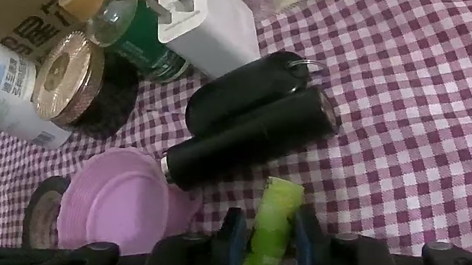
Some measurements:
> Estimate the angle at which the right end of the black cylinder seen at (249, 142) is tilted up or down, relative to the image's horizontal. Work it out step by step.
Ends: right (332, 105); left (167, 178)
Result: up by 24°
